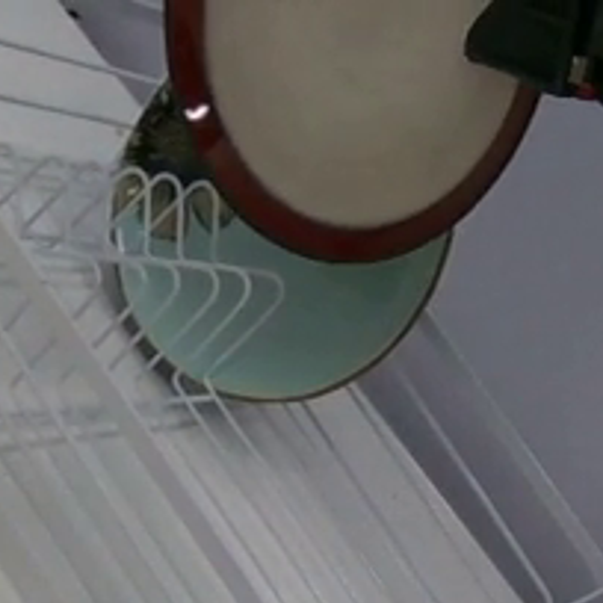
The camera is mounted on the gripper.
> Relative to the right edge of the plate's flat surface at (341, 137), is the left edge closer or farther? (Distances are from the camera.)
Farther.
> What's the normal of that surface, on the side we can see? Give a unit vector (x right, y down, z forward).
[-0.19, 0.15, -0.97]
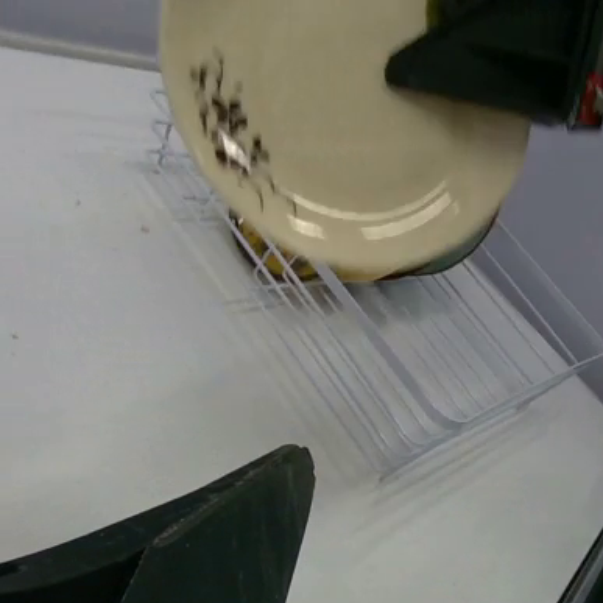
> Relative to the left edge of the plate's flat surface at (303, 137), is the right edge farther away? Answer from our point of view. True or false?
True.
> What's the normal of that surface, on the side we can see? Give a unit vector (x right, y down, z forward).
[0.17, 0.15, -0.97]
